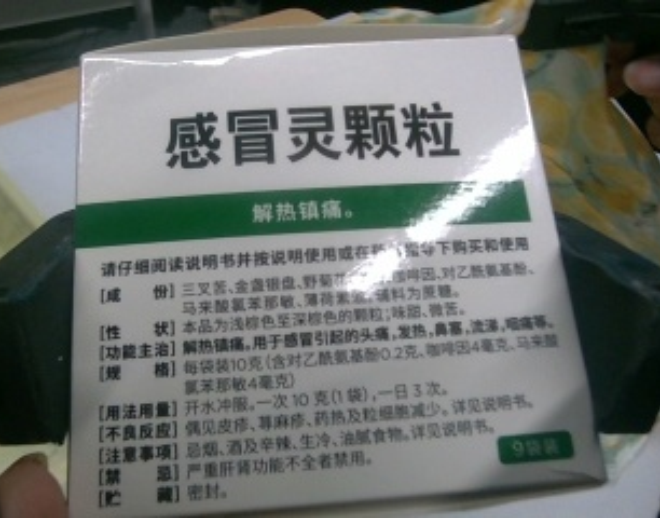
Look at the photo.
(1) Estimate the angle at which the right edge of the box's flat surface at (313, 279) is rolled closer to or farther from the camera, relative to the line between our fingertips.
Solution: Farther by 2°
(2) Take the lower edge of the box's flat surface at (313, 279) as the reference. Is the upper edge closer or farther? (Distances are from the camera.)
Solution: Farther
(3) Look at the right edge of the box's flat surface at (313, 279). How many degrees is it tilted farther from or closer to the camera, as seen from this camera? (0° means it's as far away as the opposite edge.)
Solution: Farther by 5°
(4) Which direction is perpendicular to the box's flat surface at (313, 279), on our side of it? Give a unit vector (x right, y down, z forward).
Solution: x=0.12, y=-0.25, z=-0.96
